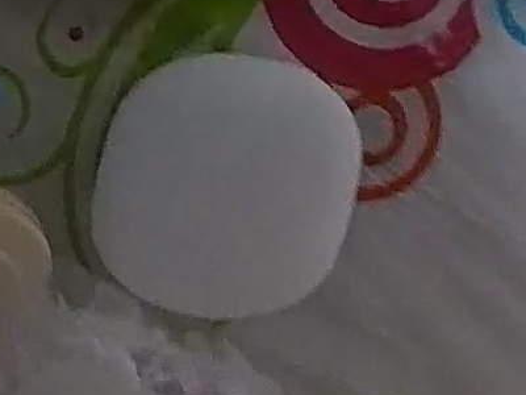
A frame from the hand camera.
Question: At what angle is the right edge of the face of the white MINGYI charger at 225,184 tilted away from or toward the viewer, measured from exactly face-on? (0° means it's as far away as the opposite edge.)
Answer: away by 3 degrees

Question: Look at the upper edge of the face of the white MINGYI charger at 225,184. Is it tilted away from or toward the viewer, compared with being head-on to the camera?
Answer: toward

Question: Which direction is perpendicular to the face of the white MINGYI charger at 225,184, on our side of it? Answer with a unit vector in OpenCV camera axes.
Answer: x=0.10, y=0.29, z=-0.95

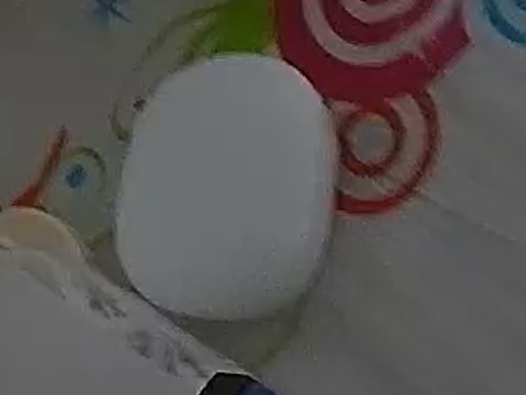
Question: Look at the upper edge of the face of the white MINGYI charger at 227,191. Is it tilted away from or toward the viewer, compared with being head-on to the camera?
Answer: away

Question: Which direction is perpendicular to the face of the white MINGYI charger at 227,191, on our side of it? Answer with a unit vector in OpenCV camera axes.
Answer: x=-0.43, y=-0.29, z=-0.85

